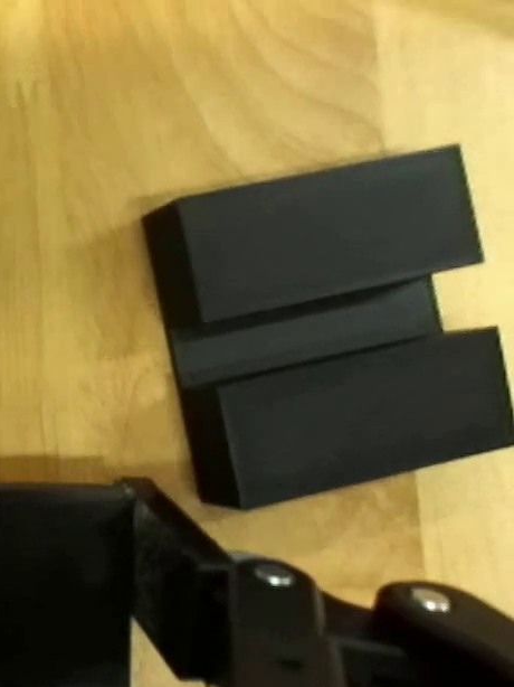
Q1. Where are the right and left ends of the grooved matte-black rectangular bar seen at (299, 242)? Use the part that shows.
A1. (474, 204) and (153, 274)

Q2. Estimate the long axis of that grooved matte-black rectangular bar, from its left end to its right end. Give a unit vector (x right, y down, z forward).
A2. x=0.80, y=-0.20, z=0.57

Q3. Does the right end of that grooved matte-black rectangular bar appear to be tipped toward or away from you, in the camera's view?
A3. away

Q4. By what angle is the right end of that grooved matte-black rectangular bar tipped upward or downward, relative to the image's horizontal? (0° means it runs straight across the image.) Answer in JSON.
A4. {"direction": "up", "degrees": 12}

